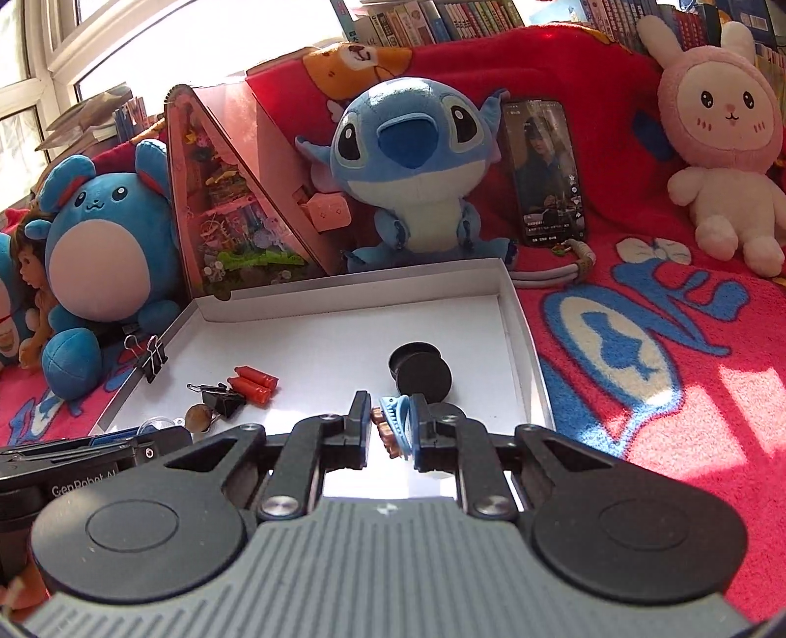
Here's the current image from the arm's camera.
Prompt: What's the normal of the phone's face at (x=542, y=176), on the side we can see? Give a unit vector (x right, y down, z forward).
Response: [-0.10, 0.24, -0.97]

